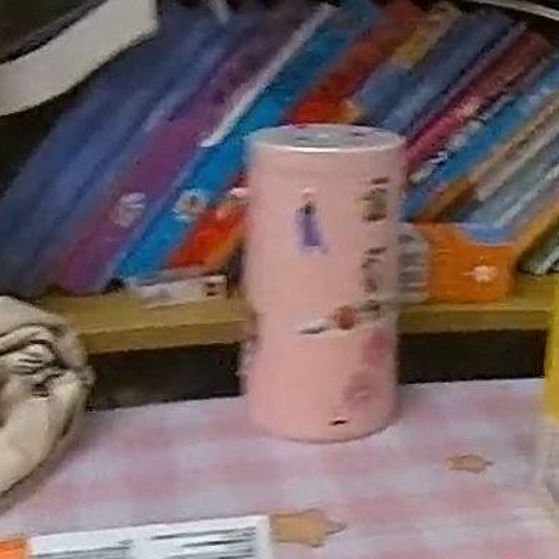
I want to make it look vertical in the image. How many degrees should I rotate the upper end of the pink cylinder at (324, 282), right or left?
0 deg

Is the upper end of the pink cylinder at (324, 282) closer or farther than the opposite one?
closer

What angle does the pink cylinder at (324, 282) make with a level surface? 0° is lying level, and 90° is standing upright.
88 deg

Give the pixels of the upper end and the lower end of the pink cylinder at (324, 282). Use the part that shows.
(326, 125) and (324, 440)

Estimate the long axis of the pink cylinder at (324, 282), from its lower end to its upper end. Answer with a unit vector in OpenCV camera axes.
[-0.02, -0.96, -0.28]

